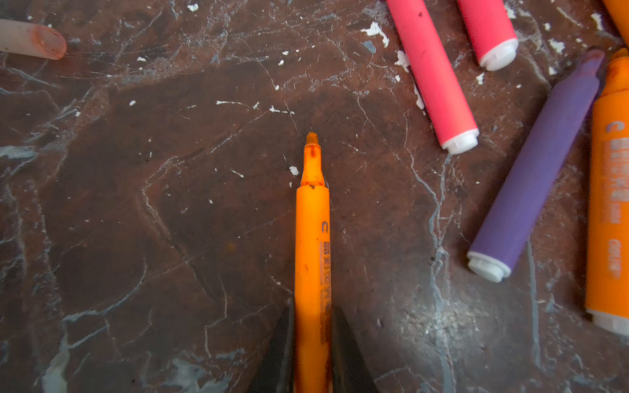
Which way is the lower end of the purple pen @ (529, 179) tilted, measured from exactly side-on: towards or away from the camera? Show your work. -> Ends: lower (486, 278); upper (587, 49)
Axis, upper to lower (right, down, forward): [-0.55, 0.82, -0.17]
Result: Towards.
